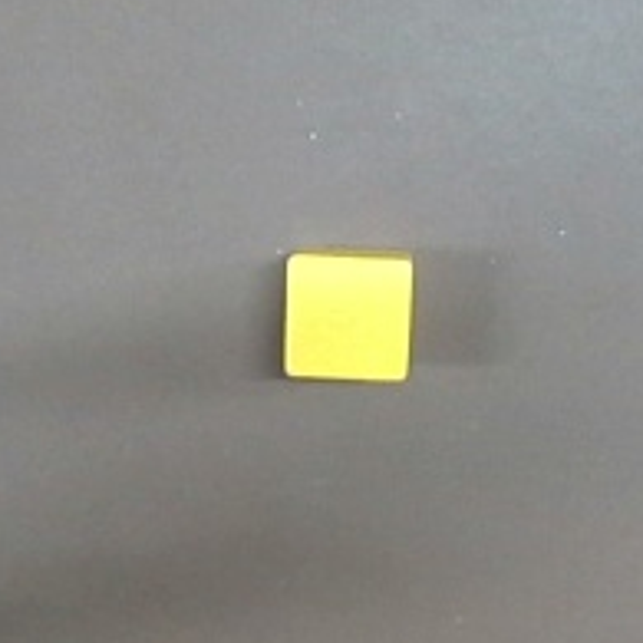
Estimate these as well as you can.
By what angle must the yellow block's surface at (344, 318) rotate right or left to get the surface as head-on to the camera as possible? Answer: turn it right by 4 degrees
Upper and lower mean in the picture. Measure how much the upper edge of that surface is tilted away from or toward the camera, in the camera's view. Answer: toward by 6 degrees
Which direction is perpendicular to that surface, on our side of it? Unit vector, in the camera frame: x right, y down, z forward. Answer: [-0.09, 0.11, -0.99]
